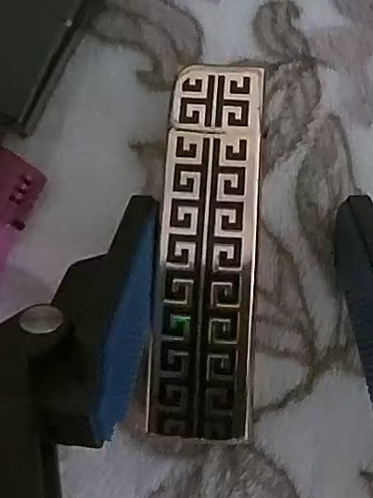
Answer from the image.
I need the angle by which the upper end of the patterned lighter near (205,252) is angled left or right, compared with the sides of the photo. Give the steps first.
Ends: upper (222,64); lower (191,438)
Result: right by 5 deg
